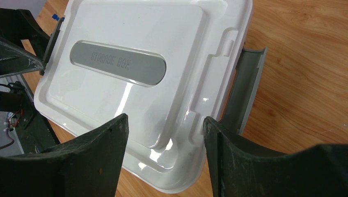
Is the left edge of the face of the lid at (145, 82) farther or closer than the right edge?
farther

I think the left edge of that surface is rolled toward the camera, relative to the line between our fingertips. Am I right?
no

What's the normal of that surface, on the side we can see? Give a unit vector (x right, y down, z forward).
x=-0.45, y=-0.18, z=-0.88

